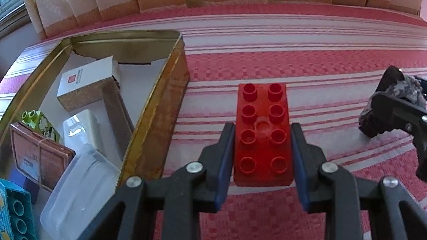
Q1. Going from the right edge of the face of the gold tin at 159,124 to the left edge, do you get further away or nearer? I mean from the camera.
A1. Nearer.

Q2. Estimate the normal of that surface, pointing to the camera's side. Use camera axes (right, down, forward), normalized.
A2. [0.99, 0.05, -0.16]

